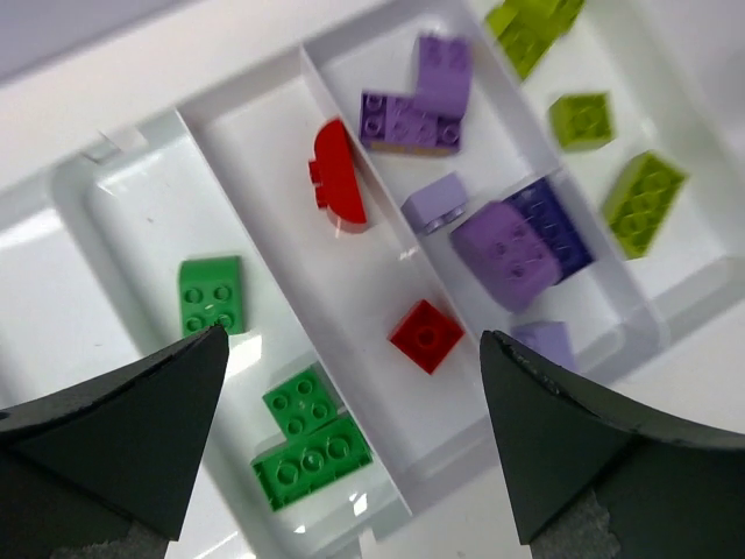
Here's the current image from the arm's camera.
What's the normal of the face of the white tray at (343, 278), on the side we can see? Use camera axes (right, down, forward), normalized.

(0.10, -0.09, -0.99)

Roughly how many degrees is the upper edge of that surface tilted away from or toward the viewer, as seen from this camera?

5 deg away

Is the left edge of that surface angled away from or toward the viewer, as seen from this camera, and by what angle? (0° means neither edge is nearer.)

2 deg toward

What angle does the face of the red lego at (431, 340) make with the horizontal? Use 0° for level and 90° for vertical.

3 deg

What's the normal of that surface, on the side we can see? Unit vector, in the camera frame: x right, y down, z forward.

(0.06, -0.08, -0.99)

